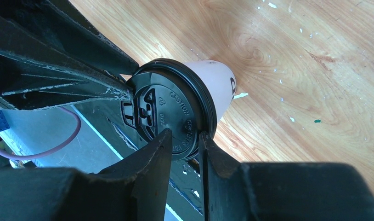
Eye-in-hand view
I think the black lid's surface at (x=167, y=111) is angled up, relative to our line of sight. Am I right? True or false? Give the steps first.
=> Normal (right, down, forward): x=-0.51, y=0.32, z=-0.80
Result: false
